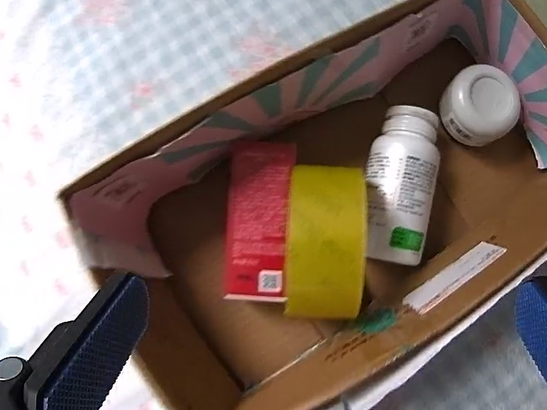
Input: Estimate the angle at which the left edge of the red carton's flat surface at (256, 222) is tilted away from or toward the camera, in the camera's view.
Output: 6° away from the camera.
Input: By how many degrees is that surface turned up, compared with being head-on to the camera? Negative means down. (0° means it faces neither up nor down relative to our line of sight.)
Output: 5
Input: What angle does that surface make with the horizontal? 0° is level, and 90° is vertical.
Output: 3°.
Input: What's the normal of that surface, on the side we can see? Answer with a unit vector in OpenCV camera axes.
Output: (-0.07, -0.13, -0.99)
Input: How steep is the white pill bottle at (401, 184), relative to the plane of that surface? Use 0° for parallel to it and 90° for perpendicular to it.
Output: 2°.
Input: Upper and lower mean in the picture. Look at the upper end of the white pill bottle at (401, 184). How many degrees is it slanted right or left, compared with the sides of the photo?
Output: 6° right.
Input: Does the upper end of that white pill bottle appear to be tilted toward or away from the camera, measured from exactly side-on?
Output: Away from the camera.
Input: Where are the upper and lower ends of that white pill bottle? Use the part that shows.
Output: (408, 105) and (392, 262)
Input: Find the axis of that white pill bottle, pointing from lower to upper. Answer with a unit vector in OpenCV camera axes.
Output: (0.17, -0.97, 0.16)
